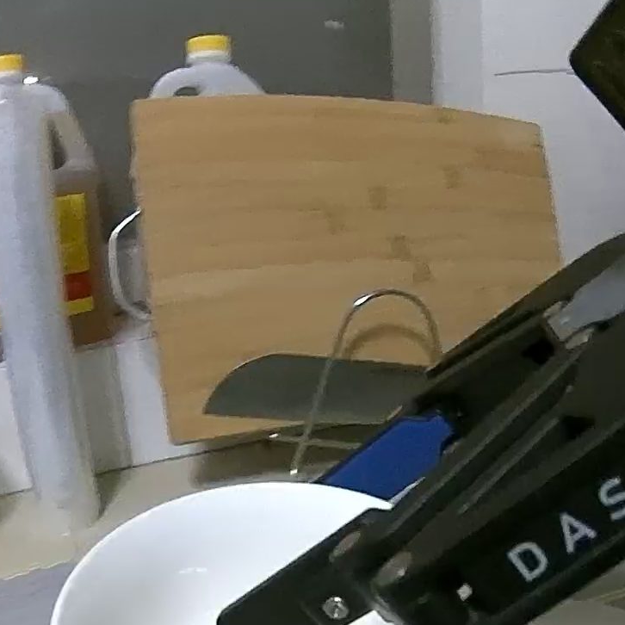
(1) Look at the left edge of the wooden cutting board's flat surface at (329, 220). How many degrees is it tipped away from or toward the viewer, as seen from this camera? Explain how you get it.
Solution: Normal (right, down, forward): x=0.35, y=-0.11, z=-0.93
Result: 23° toward
